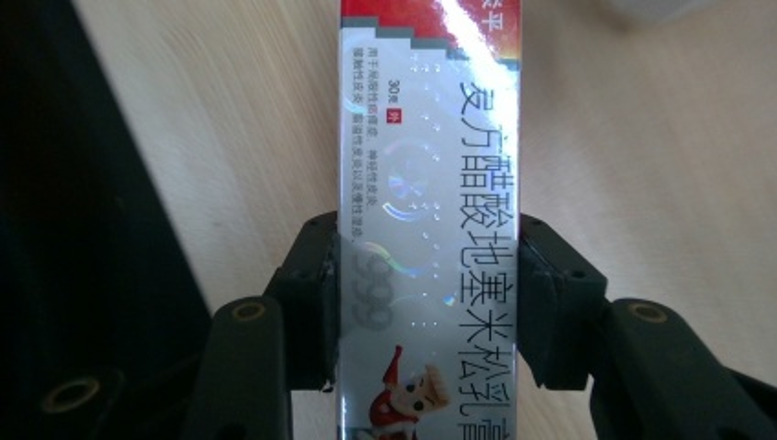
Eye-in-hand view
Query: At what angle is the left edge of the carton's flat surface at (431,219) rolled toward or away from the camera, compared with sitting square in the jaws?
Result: Away by 3°.
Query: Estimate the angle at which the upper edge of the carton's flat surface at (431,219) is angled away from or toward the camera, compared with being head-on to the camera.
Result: Away by 1°.
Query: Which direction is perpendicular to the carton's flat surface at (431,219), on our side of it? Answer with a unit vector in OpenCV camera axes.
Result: x=-0.05, y=-0.01, z=-1.00
